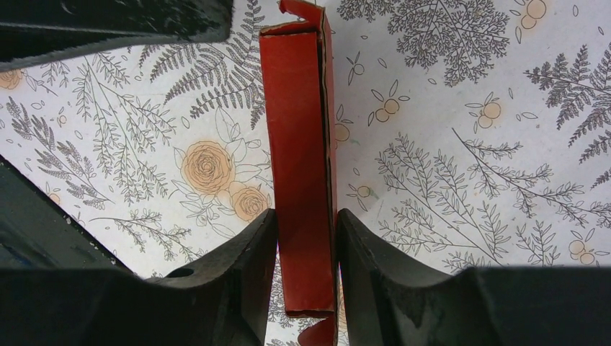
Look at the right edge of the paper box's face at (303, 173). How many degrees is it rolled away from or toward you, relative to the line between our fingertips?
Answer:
Toward me by 7 degrees
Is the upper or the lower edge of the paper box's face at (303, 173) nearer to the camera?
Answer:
The upper edge
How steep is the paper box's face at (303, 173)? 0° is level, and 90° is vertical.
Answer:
1 degree
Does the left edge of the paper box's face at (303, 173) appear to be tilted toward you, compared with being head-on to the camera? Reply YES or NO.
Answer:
NO
